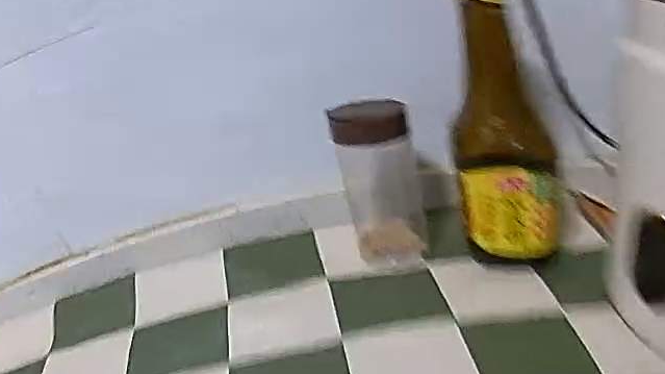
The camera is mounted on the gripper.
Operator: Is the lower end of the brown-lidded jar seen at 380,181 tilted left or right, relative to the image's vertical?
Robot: Right
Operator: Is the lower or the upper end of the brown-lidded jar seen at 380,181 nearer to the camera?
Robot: The upper end
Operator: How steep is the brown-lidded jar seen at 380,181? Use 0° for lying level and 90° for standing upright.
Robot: 85°
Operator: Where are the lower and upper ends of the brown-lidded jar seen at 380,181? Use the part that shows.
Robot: 396,263 and 361,101
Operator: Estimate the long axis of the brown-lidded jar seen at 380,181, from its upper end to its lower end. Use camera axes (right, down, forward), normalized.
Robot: [0.19, 0.86, 0.47]
